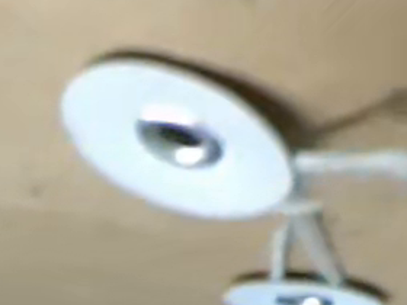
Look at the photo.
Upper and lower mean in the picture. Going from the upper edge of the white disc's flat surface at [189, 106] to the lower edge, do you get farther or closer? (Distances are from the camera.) Farther
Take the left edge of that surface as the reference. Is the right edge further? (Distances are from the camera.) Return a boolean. False
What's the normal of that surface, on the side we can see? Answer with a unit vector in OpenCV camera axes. x=-0.33, y=0.89, z=-0.31
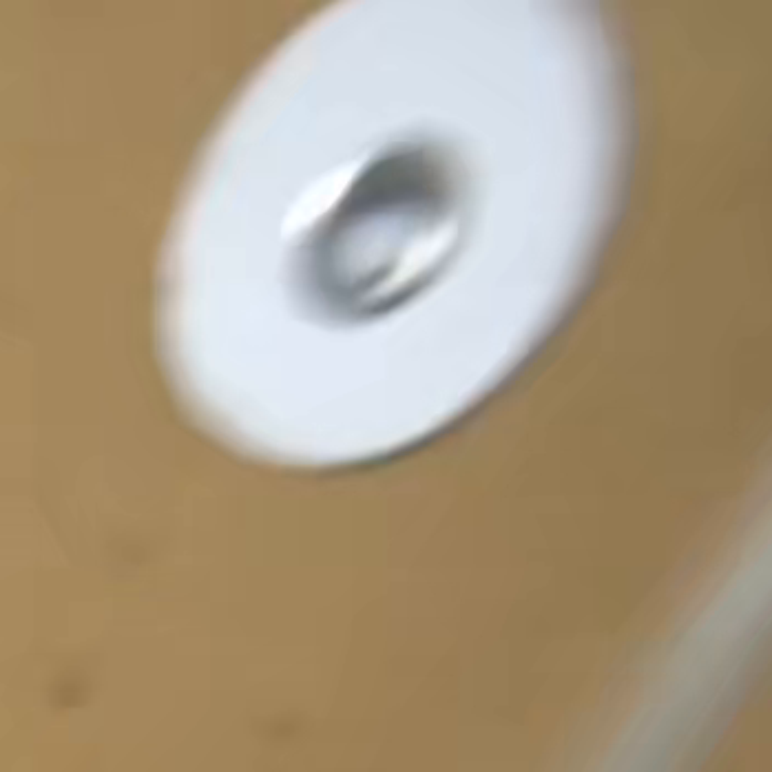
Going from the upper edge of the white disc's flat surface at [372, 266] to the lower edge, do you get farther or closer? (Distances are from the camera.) Farther
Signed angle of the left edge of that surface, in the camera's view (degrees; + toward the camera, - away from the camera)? 9
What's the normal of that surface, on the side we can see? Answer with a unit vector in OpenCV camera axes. x=0.16, y=0.22, z=-0.96
